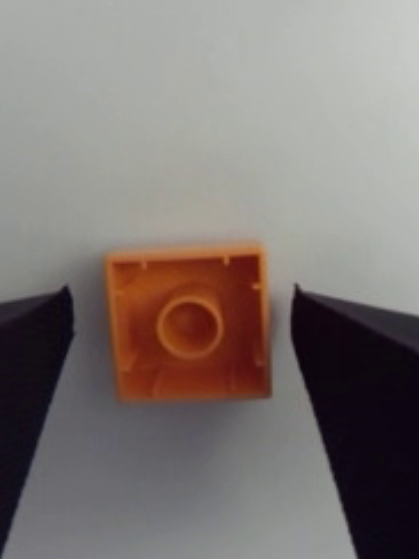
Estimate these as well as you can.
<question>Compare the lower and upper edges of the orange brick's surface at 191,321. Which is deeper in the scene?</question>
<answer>lower</answer>
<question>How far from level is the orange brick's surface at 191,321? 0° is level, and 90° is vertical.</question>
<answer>1 deg</answer>
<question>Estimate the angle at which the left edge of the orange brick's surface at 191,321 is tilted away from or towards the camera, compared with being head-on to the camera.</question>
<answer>away by 4 deg</answer>
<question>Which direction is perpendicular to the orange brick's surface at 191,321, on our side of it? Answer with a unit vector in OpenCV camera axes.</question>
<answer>x=-0.03, y=0.19, z=-0.98</answer>
